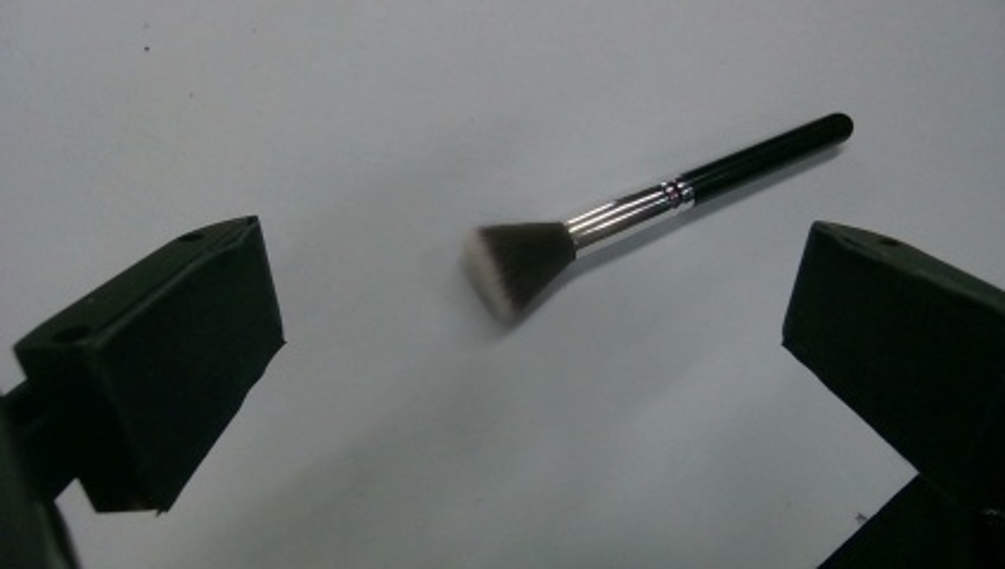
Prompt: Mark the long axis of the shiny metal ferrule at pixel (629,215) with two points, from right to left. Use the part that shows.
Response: (691,186) and (570,242)

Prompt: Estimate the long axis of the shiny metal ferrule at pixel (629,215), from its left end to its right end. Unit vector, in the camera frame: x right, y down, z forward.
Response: (0.89, -0.41, 0.19)

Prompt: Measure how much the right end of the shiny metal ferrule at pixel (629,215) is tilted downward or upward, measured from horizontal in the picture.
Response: up by 25°

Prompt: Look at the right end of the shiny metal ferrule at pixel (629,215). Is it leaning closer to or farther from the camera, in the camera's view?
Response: farther

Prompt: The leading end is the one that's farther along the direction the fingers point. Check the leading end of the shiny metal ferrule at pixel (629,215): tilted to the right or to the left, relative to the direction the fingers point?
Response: right

